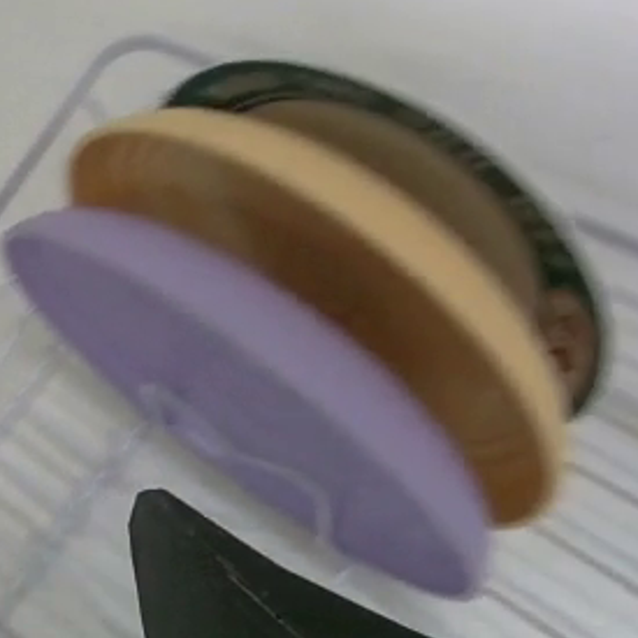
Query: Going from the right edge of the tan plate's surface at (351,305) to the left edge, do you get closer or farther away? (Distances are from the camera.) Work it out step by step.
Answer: Normal (right, down, forward): x=-0.58, y=0.68, z=-0.45
Result: farther away
